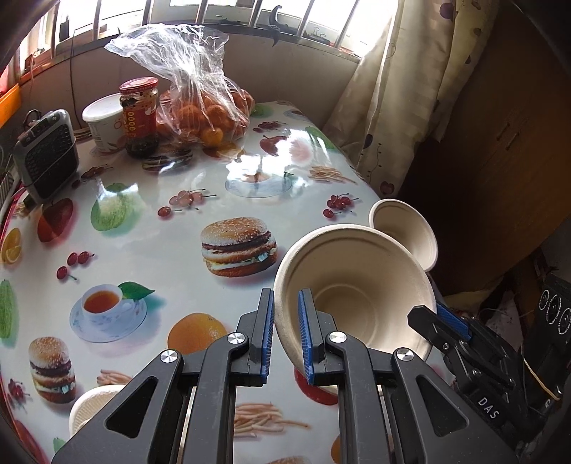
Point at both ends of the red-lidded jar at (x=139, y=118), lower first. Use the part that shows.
(x=144, y=158) and (x=137, y=78)
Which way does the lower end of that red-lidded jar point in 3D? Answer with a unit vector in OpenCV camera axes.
[-0.28, 0.58, 0.76]
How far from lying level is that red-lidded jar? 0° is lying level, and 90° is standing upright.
89°
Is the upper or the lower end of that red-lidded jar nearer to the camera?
Upper
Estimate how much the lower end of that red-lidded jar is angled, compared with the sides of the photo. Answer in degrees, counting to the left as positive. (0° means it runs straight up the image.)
-4
